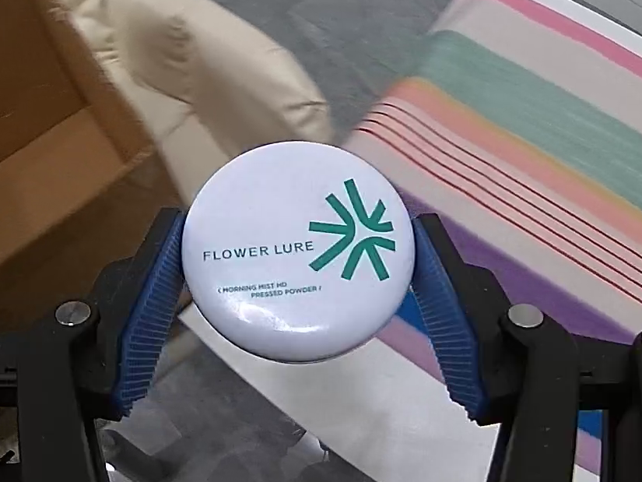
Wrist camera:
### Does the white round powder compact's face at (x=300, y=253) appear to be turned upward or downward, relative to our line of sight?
Up

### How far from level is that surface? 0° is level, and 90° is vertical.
6°

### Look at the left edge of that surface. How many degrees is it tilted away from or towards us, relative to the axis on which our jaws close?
2° away

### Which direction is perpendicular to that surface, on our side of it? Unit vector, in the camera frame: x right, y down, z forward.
x=0.02, y=-0.29, z=-0.96

